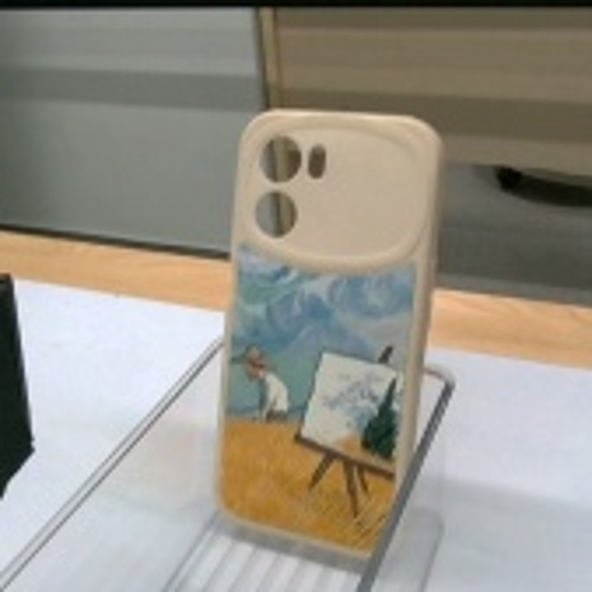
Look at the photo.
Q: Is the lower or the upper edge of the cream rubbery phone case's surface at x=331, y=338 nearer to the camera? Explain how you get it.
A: Normal (right, down, forward): x=-0.39, y=0.10, z=-0.91
Result: Upper.
